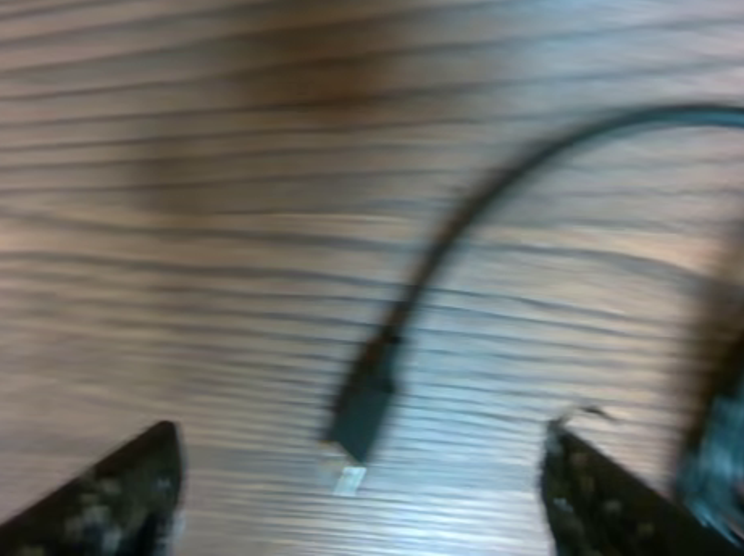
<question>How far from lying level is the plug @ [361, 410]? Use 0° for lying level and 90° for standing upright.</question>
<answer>0 deg</answer>
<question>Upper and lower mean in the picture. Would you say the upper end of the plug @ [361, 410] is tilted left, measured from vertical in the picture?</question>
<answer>nope</answer>
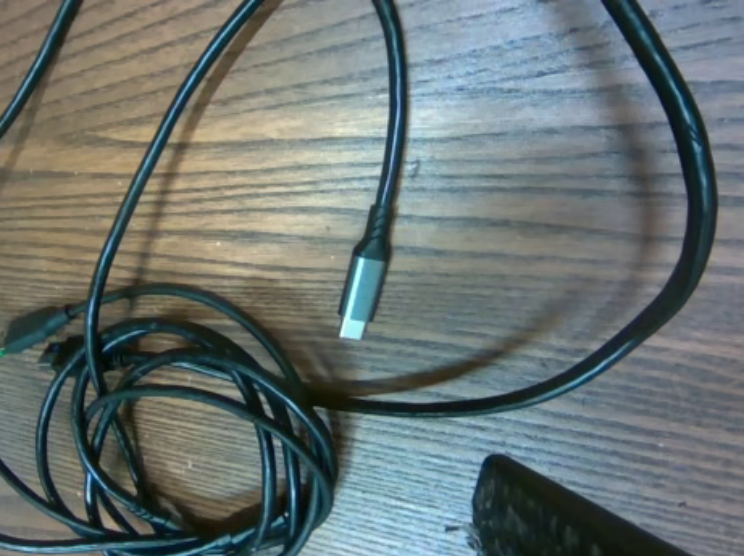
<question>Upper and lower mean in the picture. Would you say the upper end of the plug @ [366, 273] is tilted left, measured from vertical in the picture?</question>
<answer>nope</answer>
